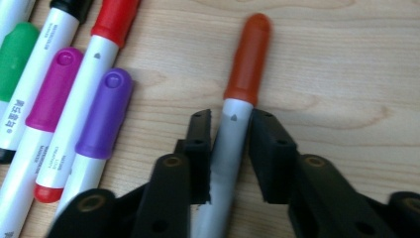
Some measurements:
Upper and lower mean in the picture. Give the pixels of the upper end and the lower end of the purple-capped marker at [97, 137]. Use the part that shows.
[124, 70] and [67, 216]

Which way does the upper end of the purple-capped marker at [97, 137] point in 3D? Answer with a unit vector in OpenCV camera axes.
[0.32, -0.94, 0.09]

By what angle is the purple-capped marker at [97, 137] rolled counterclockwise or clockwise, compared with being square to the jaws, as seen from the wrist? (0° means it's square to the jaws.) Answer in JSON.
{"direction": "clockwise", "degrees": 20}

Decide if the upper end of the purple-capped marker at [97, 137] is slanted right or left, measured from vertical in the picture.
right

